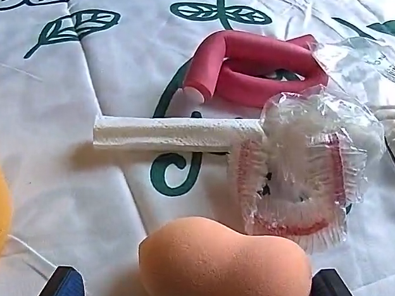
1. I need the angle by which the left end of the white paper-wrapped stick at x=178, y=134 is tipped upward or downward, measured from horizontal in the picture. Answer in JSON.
{"direction": "none", "degrees": 0}
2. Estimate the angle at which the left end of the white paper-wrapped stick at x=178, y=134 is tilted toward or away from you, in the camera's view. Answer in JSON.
{"direction": "toward", "degrees": 4}
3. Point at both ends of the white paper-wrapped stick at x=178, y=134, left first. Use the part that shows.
x=93, y=135 and x=263, y=135
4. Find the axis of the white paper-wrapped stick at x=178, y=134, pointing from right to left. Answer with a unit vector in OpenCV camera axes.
x=-0.99, y=0.00, z=-0.12
